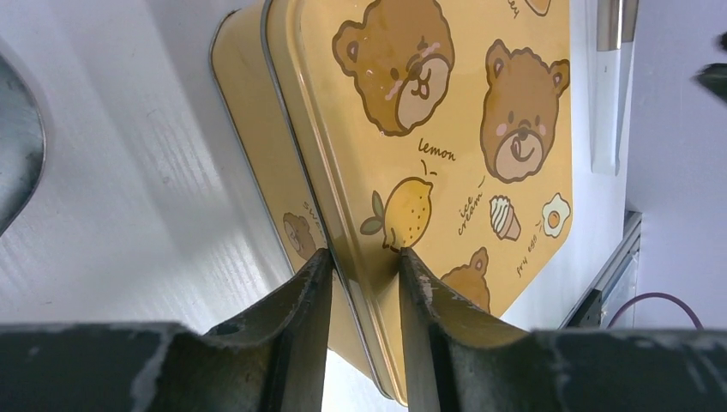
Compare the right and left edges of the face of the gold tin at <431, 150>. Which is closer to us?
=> The left edge.
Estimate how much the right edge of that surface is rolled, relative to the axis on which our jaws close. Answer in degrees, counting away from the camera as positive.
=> 39
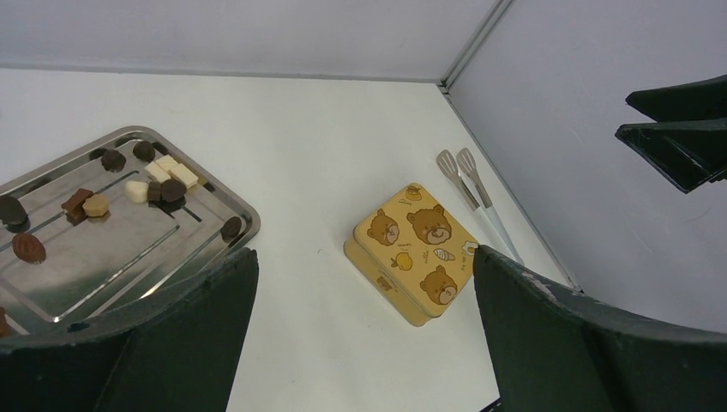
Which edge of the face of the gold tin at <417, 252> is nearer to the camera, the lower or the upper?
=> The lower edge.
